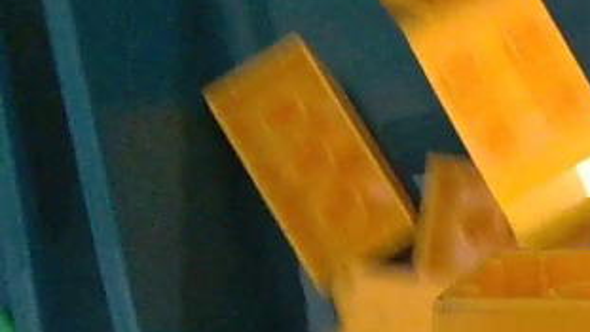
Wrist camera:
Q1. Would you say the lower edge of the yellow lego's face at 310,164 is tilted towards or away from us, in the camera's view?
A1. Towards.

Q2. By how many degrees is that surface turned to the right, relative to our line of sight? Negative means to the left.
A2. -20

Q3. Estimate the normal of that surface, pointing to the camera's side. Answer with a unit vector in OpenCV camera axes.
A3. (-0.36, -0.18, -0.92)

